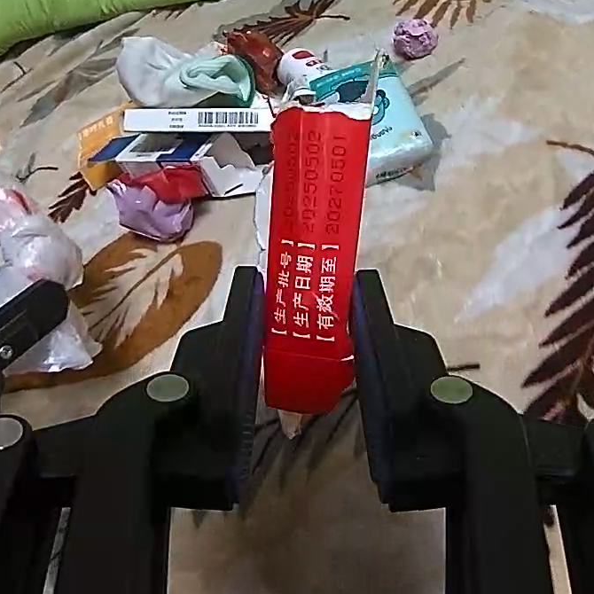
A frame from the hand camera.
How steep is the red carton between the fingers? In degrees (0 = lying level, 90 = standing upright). 48 degrees
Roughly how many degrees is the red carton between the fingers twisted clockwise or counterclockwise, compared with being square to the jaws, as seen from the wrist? clockwise by 3 degrees
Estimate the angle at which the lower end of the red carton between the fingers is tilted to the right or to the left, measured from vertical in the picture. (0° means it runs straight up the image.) to the left by 3 degrees
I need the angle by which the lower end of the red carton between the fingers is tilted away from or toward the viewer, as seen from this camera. away from the viewer by 17 degrees
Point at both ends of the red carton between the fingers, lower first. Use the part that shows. 303,412 and 322,101
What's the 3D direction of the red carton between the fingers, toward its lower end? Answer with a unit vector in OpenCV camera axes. [-0.05, 0.94, 0.34]
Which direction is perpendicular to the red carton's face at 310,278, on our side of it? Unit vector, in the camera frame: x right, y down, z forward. [-0.07, 0.35, -0.94]
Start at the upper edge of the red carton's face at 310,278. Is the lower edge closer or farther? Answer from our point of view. farther
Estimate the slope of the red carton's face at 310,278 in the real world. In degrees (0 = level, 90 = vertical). 57 degrees
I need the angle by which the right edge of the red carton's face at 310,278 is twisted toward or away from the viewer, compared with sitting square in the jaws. toward the viewer by 3 degrees
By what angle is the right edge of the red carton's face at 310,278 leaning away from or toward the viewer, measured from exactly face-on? toward the viewer by 2 degrees
